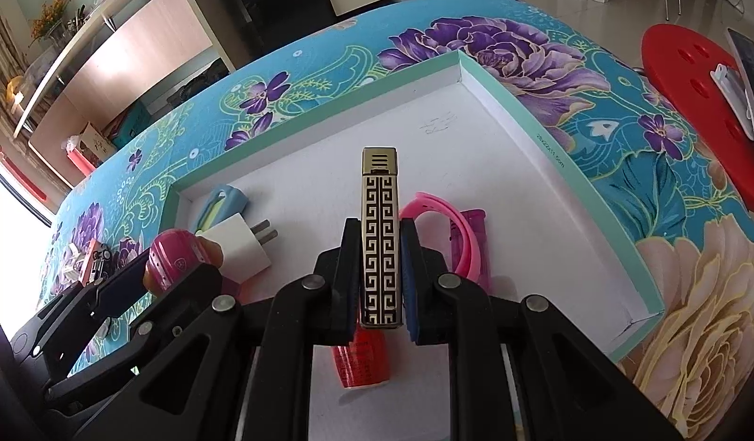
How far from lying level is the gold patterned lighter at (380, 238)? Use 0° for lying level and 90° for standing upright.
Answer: 6°
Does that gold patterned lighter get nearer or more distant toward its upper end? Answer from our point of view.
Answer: more distant
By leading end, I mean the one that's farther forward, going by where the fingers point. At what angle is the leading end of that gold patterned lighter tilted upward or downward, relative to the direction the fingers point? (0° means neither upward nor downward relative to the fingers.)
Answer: 42° up
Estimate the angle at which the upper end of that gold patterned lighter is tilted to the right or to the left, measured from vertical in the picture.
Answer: 2° left
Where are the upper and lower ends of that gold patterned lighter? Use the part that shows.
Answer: (377, 147) and (382, 327)
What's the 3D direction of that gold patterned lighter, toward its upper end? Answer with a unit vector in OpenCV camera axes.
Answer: x=-0.02, y=-0.94, z=0.34
